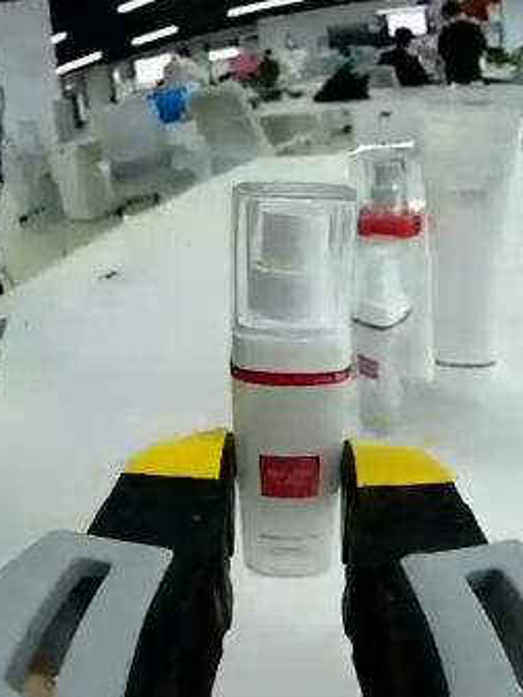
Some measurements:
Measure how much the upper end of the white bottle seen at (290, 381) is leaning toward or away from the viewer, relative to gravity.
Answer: Away by 12°
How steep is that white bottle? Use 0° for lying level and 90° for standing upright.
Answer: 75°
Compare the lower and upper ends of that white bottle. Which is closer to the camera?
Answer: Upper
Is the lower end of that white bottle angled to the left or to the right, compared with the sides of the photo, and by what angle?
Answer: Left by 1°
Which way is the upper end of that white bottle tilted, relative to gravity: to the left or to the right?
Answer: Right
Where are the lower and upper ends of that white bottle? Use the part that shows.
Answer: (287, 575) and (293, 183)
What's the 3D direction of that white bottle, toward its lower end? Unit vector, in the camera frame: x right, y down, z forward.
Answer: (0.00, 0.92, 0.39)
